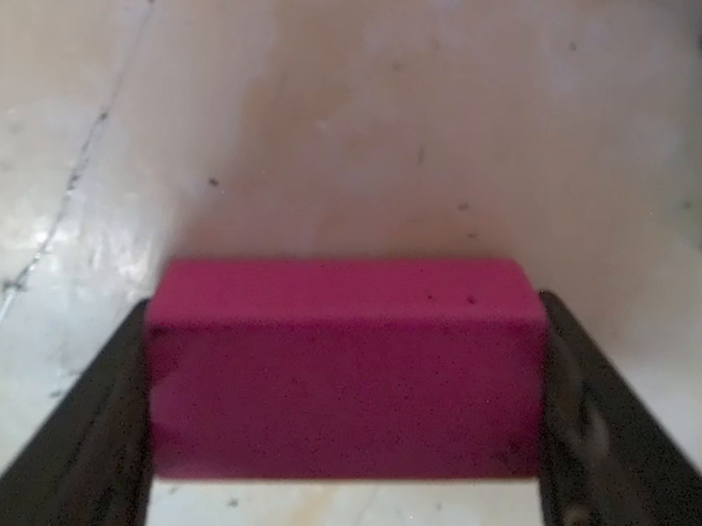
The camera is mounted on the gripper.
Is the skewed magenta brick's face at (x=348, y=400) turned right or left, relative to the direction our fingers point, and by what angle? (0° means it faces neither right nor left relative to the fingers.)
Right by 1°.
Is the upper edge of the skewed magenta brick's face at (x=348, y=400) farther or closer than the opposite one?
Closer.
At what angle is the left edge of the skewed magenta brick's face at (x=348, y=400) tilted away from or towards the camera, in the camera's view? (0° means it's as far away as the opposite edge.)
Towards by 4°.
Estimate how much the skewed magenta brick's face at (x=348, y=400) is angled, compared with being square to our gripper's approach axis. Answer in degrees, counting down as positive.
-20
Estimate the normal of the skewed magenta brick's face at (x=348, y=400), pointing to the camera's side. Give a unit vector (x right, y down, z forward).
[0.06, 0.48, -0.88]
